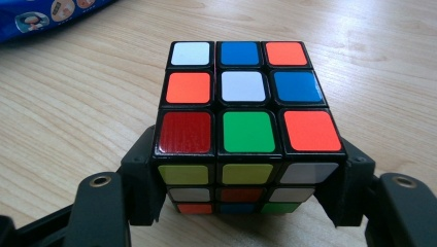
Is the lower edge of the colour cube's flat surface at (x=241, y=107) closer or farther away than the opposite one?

closer

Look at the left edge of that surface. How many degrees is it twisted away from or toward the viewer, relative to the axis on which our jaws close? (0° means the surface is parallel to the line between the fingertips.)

0 degrees

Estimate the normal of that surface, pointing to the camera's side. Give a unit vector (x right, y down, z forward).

x=0.01, y=-0.55, z=-0.84

